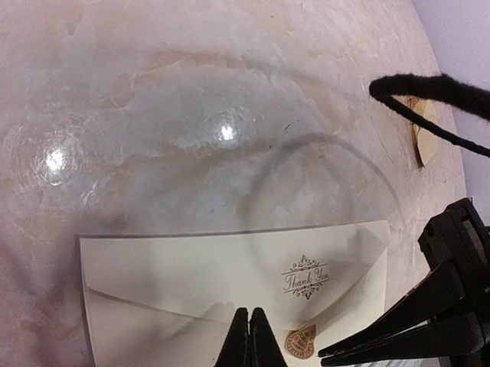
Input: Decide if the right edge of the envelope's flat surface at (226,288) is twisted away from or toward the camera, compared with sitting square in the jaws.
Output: Away.
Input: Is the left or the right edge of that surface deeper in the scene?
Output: Right.
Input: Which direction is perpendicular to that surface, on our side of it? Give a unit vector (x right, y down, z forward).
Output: [0.56, -0.11, -0.82]
